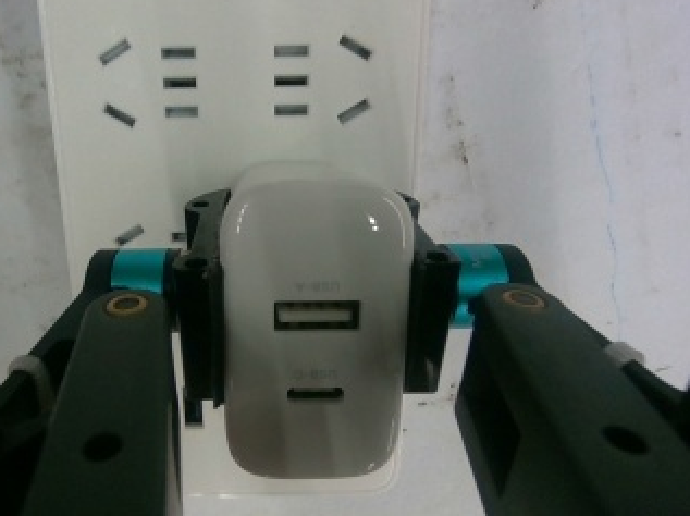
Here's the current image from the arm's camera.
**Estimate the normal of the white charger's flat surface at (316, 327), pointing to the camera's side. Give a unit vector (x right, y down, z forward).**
x=0.16, y=0.25, z=-0.96

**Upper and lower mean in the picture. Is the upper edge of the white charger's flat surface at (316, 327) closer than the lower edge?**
Yep.

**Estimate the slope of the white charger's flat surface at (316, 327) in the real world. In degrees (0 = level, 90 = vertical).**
1°.

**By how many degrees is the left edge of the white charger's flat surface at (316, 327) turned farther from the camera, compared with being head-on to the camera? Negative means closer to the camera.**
-6

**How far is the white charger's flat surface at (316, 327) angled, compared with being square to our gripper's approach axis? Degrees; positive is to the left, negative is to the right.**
1

